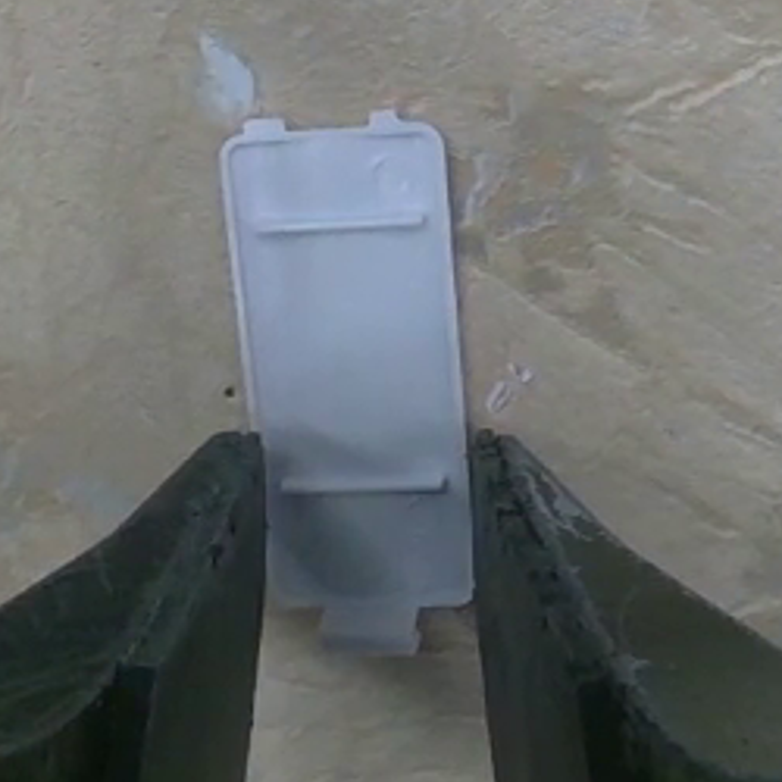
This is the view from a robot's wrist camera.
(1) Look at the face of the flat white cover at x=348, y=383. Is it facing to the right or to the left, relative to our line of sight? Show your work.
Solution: Normal (right, down, forward): x=-0.11, y=0.38, z=-0.92
Result: left
